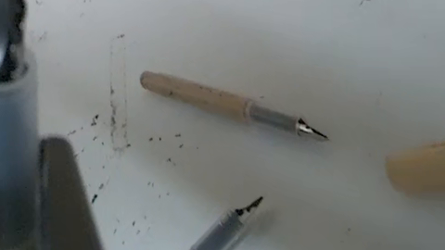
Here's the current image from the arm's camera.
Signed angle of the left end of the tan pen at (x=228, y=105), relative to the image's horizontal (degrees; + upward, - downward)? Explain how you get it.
Ends: left (x=140, y=77); right (x=327, y=136)
Result: 17
